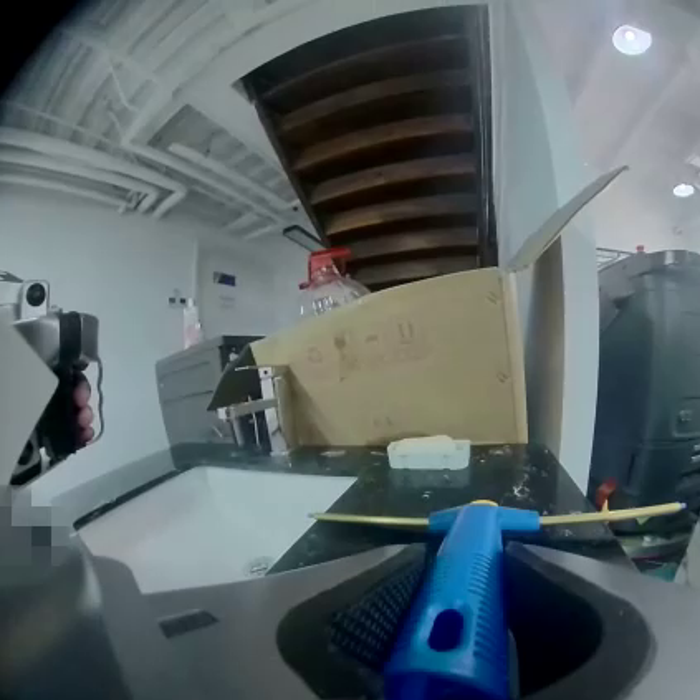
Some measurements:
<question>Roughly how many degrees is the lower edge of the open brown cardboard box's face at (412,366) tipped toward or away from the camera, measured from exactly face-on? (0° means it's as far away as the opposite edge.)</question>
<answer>away from the camera by 13°</answer>
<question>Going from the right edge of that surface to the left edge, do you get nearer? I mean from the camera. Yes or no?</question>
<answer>no</answer>
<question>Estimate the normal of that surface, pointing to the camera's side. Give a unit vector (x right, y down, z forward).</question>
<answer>x=-0.49, y=0.16, z=-0.86</answer>
